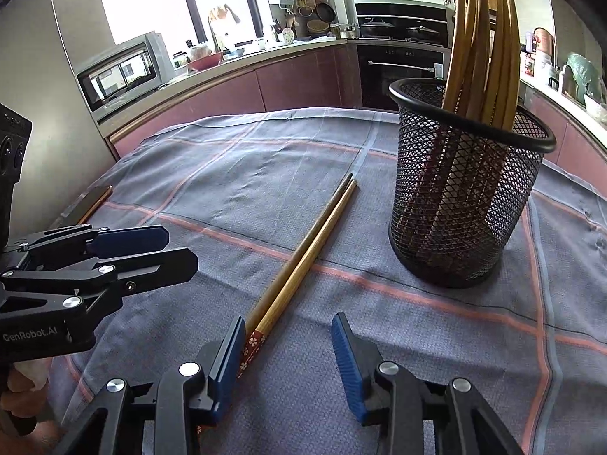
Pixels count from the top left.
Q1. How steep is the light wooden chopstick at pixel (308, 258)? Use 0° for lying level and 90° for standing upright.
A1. 1°

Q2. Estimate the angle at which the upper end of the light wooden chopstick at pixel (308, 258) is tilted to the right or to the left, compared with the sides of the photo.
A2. to the right by 32°

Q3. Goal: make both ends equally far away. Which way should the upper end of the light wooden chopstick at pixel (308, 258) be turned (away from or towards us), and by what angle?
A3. turn it towards us by 38°

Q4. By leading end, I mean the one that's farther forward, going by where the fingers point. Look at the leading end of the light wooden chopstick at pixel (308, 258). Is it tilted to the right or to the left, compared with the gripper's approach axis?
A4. to the right

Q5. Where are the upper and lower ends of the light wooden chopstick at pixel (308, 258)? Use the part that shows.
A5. (356, 180) and (259, 336)

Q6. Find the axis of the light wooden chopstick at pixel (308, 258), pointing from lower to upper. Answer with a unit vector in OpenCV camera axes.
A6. (0.46, -0.64, 0.61)

